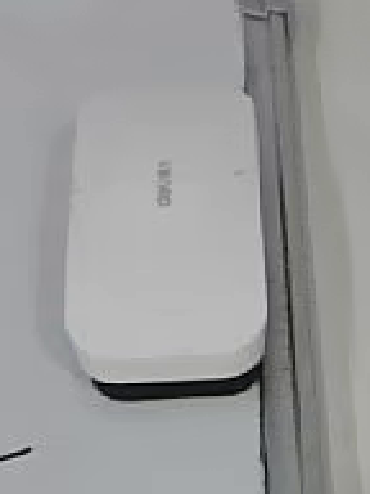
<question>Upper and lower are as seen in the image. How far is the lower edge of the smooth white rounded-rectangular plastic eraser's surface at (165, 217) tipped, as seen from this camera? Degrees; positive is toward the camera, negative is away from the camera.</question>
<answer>50</answer>
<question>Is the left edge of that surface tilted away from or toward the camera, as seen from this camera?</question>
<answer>Away from the camera</answer>
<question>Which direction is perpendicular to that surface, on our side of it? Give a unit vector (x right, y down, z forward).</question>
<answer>(-0.10, -0.75, -0.65)</answer>
